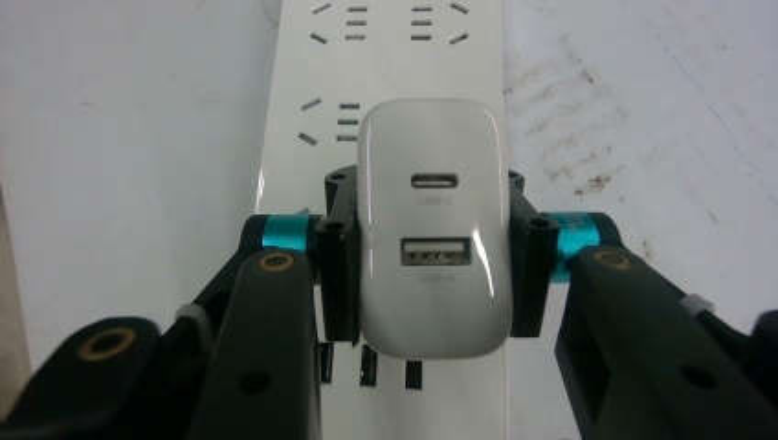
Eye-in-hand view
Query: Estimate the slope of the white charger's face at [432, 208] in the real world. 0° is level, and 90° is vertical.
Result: 3 degrees
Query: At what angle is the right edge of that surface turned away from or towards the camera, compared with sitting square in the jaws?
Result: Towards by 1 degree
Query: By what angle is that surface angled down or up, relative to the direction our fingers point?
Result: Up by 31 degrees
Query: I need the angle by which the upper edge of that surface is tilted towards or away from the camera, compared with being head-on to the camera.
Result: Away by 15 degrees
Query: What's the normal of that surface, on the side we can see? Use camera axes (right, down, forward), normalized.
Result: x=-0.01, y=-0.23, z=-0.97
